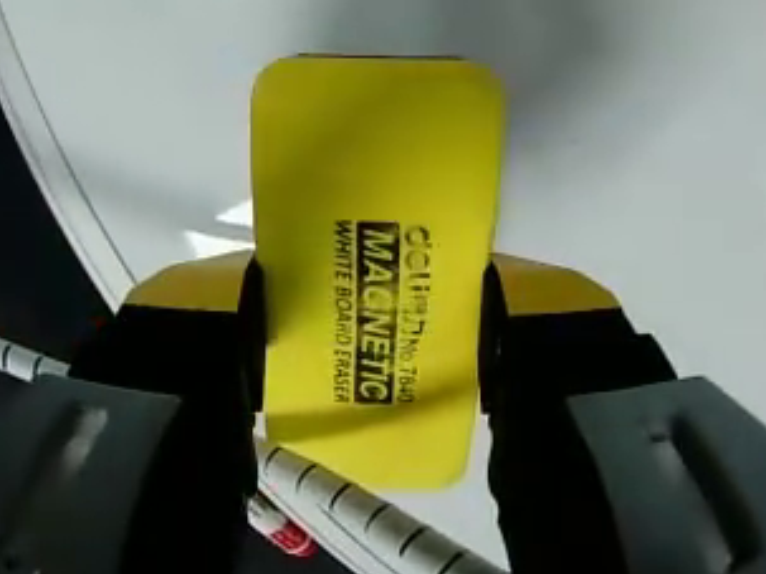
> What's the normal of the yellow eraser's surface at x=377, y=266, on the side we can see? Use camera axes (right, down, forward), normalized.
[0.01, 0.42, -0.91]
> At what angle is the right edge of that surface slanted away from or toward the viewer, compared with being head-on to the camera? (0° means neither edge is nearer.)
0°
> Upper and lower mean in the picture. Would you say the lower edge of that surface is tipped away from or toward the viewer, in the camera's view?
Away
